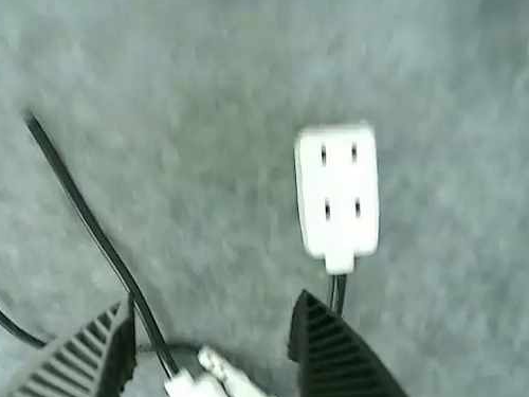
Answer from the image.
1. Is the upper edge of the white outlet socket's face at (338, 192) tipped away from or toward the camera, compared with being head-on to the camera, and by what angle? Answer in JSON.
{"direction": "toward", "degrees": 4}
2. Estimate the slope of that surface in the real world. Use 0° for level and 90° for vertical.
9°
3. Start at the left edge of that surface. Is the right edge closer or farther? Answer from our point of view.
farther
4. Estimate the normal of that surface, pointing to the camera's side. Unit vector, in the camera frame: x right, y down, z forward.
(0.08, 0.08, -0.99)
